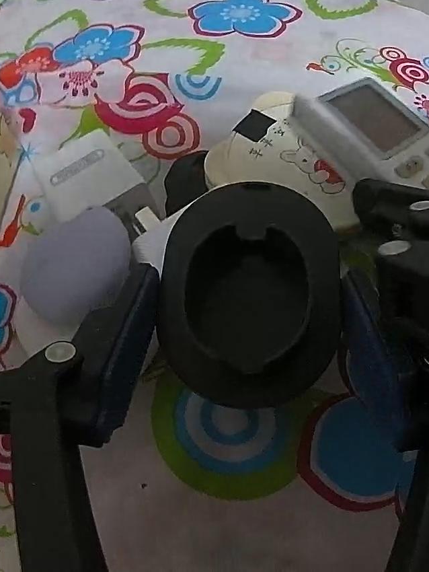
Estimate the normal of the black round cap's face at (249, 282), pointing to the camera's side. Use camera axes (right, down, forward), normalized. [-0.03, -0.42, -0.91]
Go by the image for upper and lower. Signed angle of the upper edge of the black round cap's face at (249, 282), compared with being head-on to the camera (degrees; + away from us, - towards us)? 25
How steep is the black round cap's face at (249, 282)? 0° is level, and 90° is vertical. 5°
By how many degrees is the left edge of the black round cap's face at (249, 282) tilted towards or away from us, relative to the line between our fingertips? 1° towards
